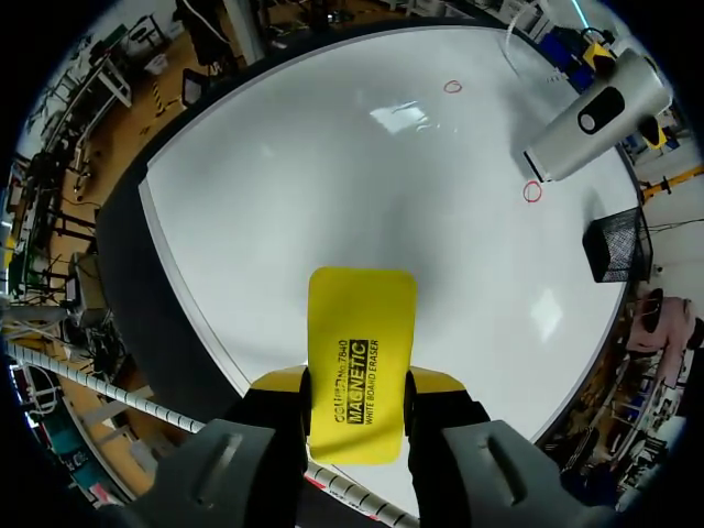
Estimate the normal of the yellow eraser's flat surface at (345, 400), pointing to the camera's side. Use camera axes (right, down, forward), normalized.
(0.01, -0.08, -1.00)
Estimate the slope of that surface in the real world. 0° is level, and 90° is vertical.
2°.
